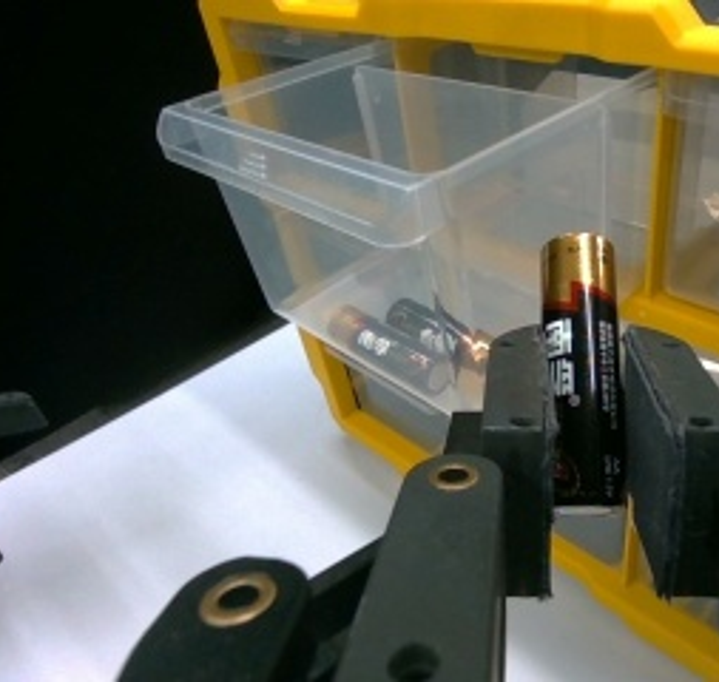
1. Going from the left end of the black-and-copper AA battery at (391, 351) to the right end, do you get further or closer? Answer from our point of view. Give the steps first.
Ends: right (447, 385); left (335, 316)
Axis, left to right (right, down, forward): (0.63, 0.41, -0.66)
Result: Closer.
